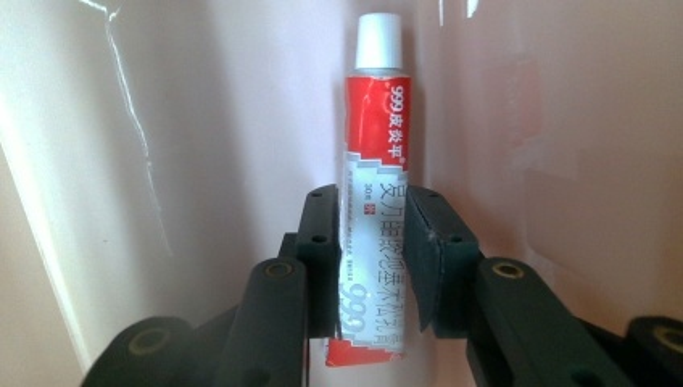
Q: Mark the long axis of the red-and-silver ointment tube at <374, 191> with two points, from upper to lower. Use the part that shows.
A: <379, 13> and <370, 368>
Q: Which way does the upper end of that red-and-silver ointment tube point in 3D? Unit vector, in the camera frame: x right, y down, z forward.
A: x=0.00, y=-0.96, z=-0.27
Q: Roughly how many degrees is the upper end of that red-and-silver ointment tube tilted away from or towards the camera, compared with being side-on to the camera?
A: 19 deg towards the camera
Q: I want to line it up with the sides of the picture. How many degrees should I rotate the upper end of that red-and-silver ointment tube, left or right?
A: Turn it 1 deg left
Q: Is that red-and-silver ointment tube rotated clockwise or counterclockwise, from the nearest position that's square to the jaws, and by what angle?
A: 0 deg
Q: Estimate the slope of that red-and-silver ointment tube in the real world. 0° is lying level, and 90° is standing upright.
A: 1 deg
